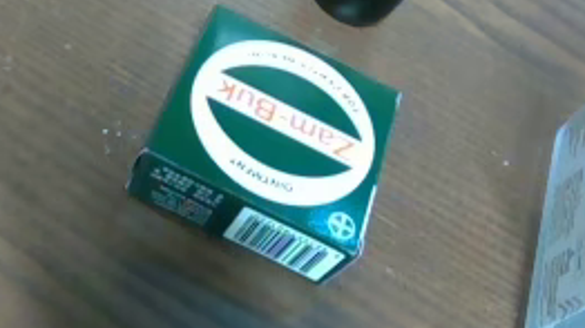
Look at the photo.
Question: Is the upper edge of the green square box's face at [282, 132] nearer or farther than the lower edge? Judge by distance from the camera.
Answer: farther

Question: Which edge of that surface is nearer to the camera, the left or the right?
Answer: left

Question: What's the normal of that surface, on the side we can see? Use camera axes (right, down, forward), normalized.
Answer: x=0.39, y=-0.47, z=-0.80

